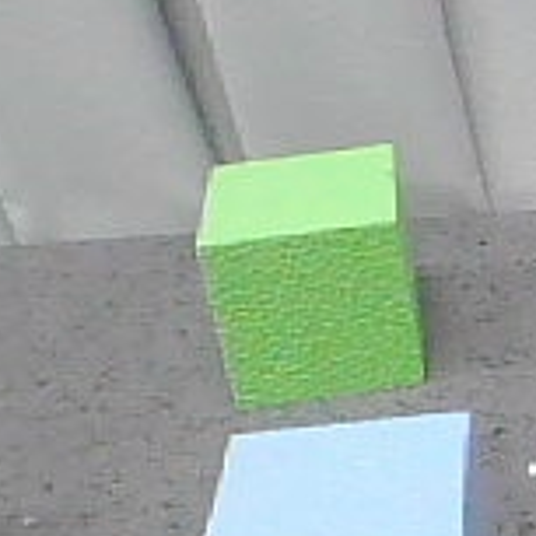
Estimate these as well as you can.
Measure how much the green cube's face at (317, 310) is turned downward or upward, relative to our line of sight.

Downward by 31°.

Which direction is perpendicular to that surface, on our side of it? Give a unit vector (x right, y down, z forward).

[-0.01, 0.50, -0.87]

